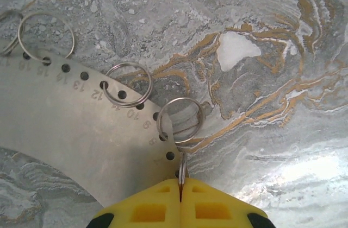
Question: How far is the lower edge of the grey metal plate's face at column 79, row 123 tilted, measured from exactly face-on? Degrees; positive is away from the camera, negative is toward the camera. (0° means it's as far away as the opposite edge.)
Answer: 5

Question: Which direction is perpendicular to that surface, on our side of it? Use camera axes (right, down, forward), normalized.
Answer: x=-0.01, y=0.04, z=-1.00

